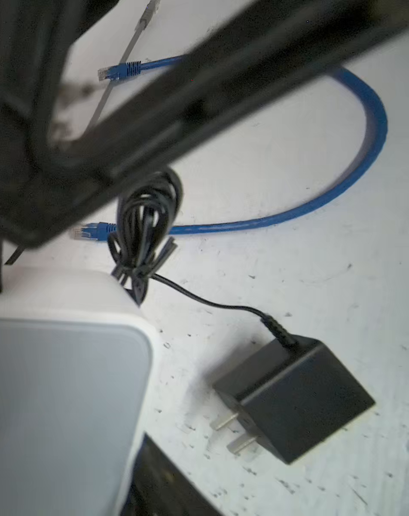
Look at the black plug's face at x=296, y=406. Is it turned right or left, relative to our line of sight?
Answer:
Right
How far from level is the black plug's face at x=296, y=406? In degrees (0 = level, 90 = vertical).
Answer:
27 degrees
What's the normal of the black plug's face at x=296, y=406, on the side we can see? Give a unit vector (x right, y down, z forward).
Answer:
(0.39, -0.08, -0.92)
